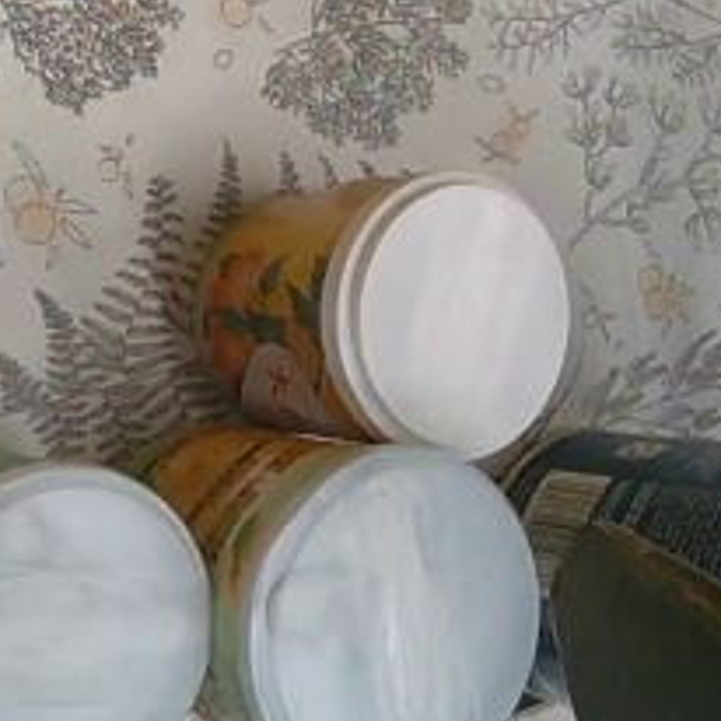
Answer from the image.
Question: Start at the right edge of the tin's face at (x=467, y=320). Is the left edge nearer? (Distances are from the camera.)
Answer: Yes.

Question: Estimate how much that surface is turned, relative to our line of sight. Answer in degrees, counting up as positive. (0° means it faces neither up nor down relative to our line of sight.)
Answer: -2

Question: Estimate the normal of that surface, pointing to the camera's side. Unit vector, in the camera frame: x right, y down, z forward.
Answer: x=0.57, y=0.04, z=-0.82

